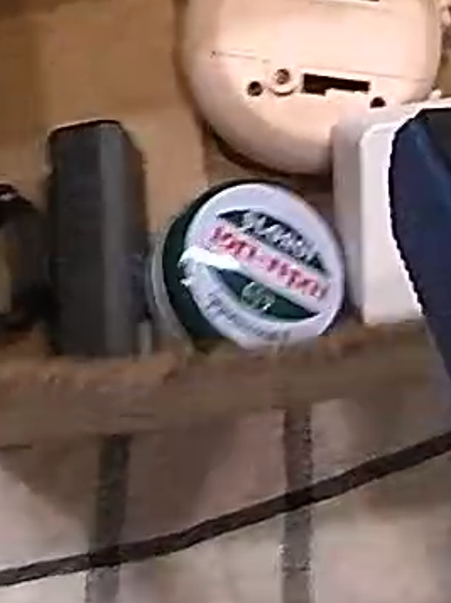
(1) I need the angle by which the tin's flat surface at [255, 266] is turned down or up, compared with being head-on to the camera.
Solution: 19° up.
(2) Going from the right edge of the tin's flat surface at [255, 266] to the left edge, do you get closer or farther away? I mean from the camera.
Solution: Closer.
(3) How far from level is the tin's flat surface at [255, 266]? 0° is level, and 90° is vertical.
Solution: 20°.
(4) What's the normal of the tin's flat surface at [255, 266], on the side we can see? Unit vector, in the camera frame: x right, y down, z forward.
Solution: [0.42, -0.26, -0.87]
